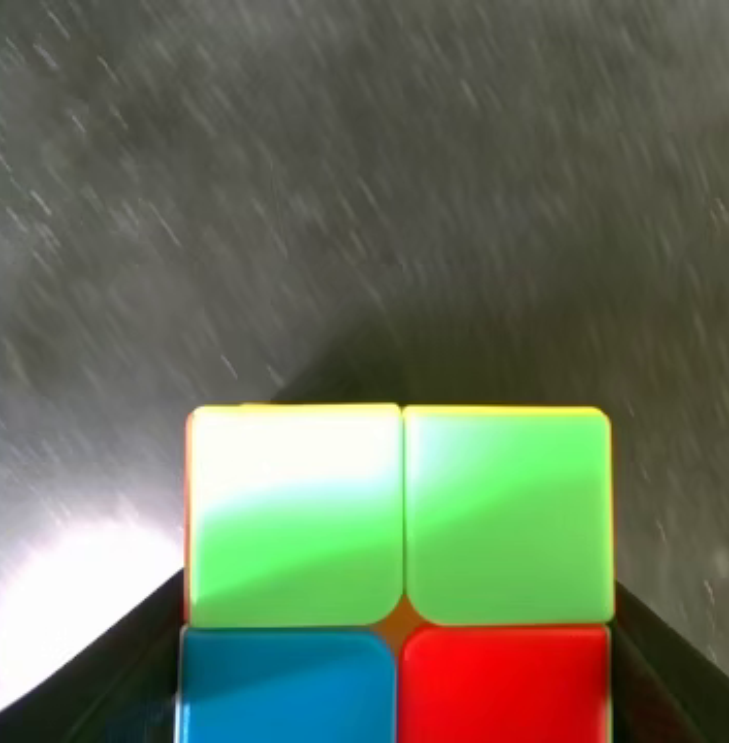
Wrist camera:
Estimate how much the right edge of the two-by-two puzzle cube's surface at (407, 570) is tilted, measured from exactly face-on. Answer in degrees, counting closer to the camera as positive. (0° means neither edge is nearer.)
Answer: -3
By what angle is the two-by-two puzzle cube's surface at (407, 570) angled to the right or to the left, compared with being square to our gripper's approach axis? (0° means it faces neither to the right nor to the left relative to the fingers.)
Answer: right by 3 deg
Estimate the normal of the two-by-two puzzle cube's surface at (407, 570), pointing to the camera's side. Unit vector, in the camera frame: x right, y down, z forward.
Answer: x=-0.01, y=-0.12, z=-0.99
